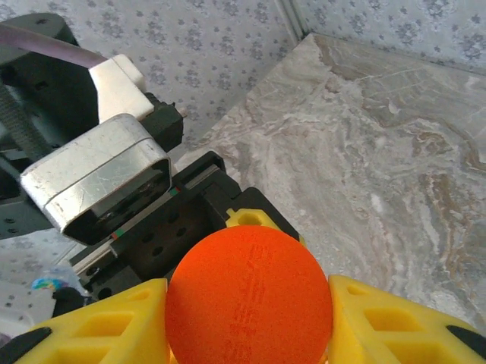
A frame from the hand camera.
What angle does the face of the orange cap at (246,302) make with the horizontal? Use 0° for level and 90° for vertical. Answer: 29°
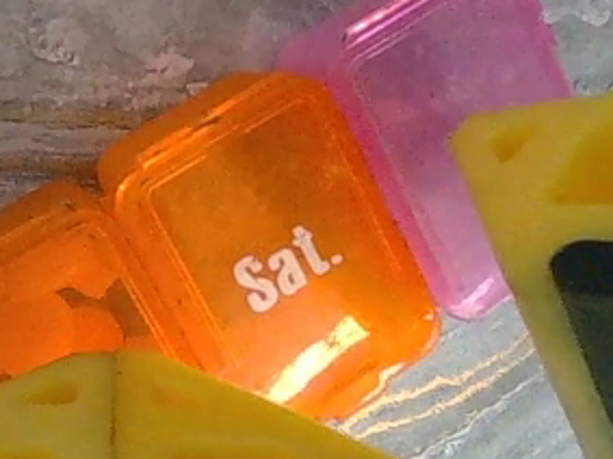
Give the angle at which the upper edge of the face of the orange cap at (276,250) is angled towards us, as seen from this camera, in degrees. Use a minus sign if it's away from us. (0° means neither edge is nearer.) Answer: 9
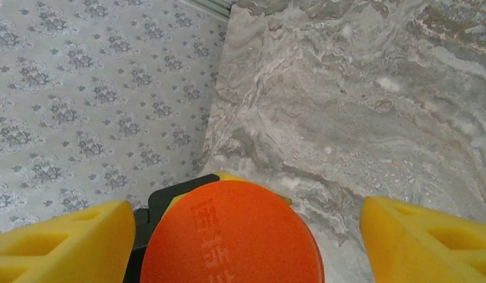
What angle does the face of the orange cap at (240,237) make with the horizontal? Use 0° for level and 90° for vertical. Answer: 45°
